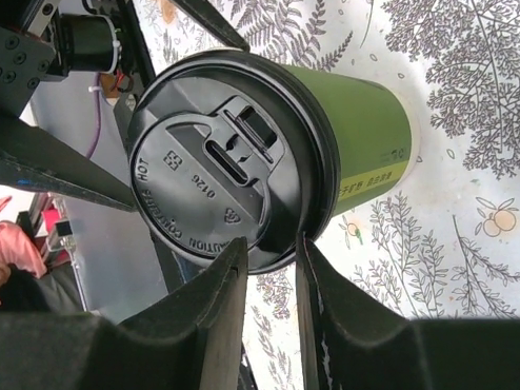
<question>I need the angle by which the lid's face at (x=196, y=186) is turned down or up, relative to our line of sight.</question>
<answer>20 deg down</answer>
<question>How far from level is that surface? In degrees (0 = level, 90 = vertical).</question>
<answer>24 deg</answer>
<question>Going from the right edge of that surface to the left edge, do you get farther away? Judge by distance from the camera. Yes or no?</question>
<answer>yes</answer>
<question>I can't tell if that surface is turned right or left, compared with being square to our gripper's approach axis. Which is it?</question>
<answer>left</answer>
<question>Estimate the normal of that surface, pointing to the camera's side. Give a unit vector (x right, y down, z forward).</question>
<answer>x=-0.45, y=0.30, z=-0.84</answer>
